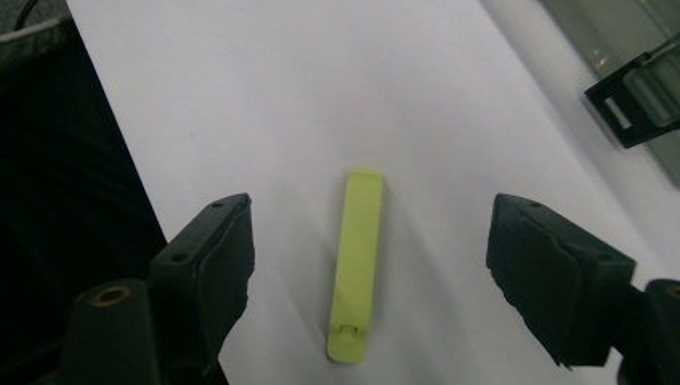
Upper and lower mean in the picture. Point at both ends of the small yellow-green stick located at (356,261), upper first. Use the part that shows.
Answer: (366,168) and (344,362)
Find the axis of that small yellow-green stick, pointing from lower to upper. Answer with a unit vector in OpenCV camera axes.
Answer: x=0.12, y=-0.98, z=0.17
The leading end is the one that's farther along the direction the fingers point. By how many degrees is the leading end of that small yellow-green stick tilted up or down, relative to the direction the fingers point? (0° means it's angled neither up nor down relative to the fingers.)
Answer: 62° up
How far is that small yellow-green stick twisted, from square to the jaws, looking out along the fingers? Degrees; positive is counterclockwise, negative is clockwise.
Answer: -8
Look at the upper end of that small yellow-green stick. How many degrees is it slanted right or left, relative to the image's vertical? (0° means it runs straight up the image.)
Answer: 6° right
